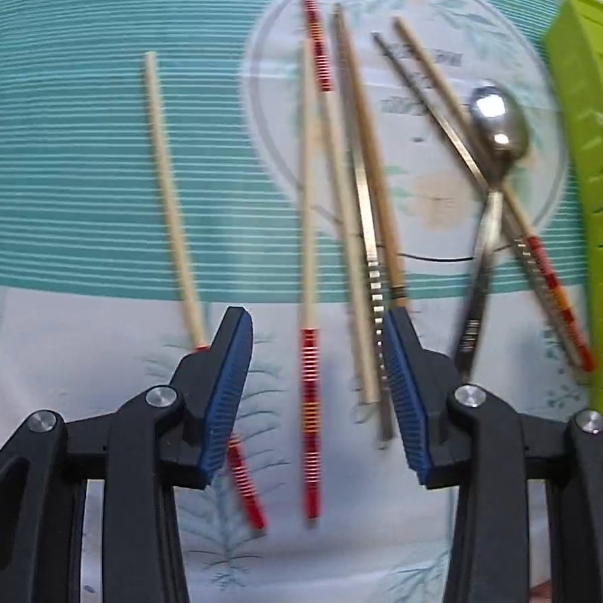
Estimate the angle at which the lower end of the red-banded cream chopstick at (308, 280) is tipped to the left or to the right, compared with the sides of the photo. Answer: 1° right.
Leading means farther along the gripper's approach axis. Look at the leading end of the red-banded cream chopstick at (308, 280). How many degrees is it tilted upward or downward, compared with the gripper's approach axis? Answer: 58° up.
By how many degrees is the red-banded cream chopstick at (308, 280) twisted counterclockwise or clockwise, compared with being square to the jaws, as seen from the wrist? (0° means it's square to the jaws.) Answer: 1° CCW.
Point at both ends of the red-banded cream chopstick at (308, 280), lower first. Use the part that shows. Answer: (312, 519) and (307, 38)
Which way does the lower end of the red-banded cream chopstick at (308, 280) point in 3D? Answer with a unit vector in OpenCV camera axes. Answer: x=0.01, y=1.00, z=-0.06
